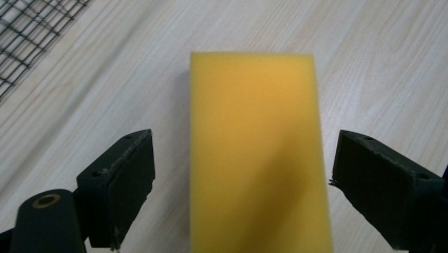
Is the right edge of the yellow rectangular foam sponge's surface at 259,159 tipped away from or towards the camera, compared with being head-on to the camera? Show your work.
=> Normal (right, down, forward): (0.07, -0.17, -0.98)
Result: away
